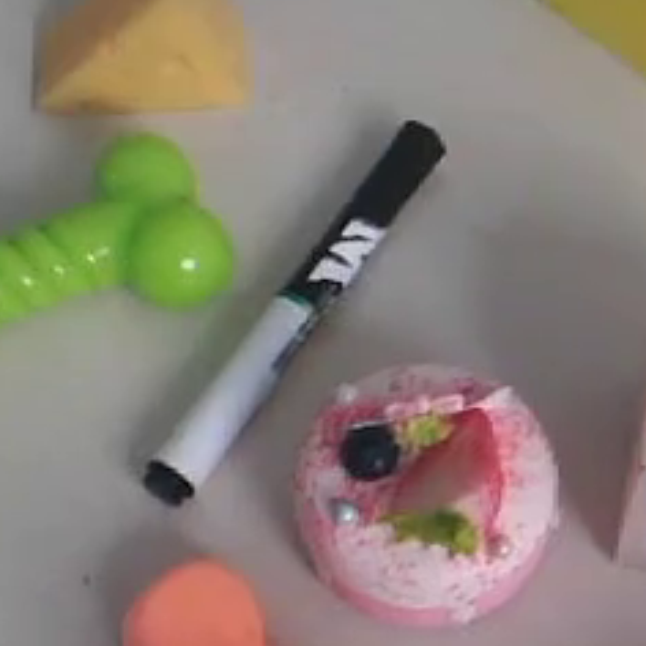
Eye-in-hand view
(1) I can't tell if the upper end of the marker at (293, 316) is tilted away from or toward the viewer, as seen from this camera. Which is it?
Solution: Away from the viewer.
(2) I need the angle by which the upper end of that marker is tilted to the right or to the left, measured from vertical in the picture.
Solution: 37° to the right.
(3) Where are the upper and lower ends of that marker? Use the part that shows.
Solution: (432, 129) and (158, 498)
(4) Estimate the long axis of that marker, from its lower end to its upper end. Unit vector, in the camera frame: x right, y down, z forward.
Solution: x=0.54, y=-0.73, z=0.43
